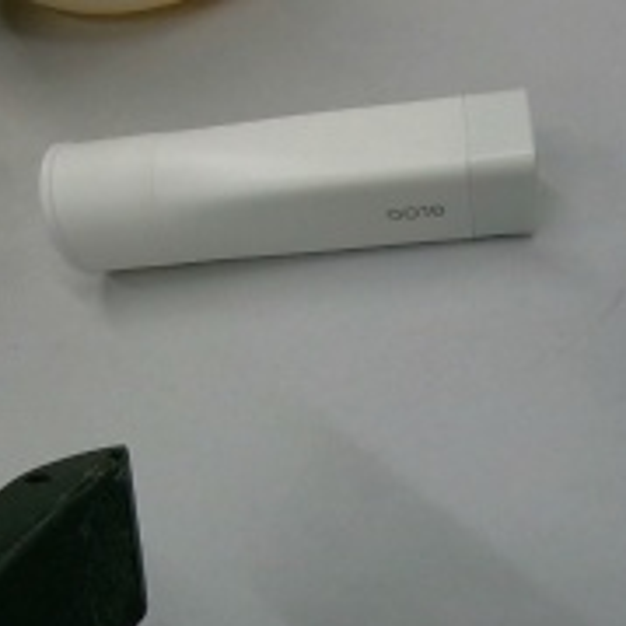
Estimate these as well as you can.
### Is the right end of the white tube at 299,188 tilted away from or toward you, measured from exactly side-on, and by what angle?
12° toward

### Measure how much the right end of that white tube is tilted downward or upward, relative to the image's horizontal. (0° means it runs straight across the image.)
7° up

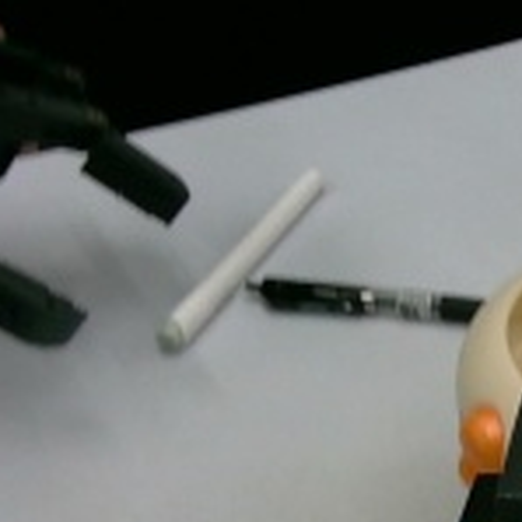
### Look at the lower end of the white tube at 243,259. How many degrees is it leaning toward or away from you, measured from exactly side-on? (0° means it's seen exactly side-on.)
44° toward

